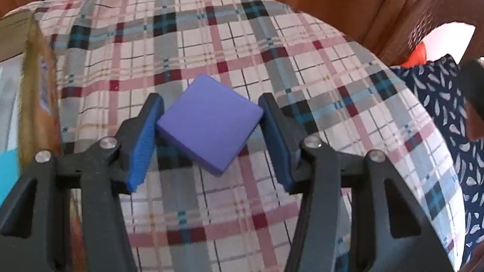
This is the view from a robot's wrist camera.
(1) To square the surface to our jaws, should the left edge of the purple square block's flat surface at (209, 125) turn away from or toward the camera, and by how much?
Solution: Turn it toward the camera by 2 degrees.
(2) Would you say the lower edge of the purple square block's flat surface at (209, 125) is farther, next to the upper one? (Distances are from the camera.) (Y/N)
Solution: N
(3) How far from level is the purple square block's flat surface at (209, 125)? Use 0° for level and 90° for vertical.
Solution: 1 degree.
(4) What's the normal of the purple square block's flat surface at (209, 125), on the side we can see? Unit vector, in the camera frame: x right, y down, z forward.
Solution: [0.10, -0.29, -0.95]
